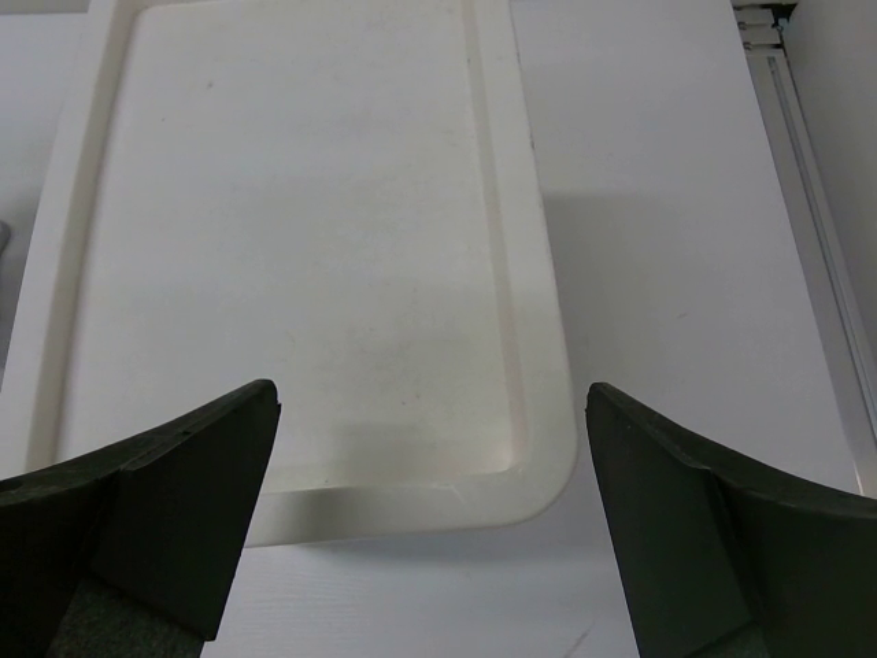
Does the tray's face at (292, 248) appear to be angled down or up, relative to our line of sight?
up
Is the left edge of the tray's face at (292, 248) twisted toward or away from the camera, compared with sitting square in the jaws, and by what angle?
away by 1 deg
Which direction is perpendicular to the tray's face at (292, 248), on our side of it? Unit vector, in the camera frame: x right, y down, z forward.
[-0.05, -0.35, -0.94]
